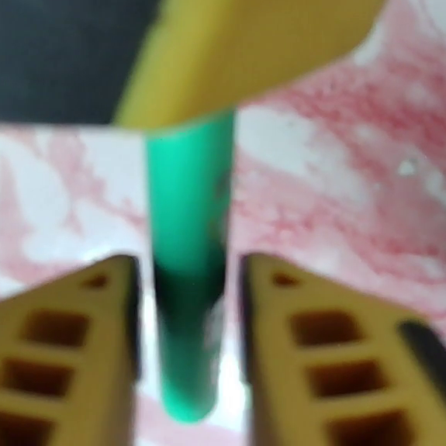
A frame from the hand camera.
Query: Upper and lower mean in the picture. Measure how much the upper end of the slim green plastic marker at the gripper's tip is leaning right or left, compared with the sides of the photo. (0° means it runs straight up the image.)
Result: 0°
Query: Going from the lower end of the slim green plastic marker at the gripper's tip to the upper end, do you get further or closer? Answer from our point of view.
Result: closer
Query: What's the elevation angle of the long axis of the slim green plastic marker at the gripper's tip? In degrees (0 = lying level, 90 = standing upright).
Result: 31°
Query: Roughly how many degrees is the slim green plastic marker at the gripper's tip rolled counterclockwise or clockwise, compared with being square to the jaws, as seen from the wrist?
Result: 1° clockwise
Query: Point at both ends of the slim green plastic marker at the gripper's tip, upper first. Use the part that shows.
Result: (190, 110) and (189, 422)
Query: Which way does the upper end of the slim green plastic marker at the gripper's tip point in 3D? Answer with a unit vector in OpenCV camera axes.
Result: [0.03, -0.80, -0.60]
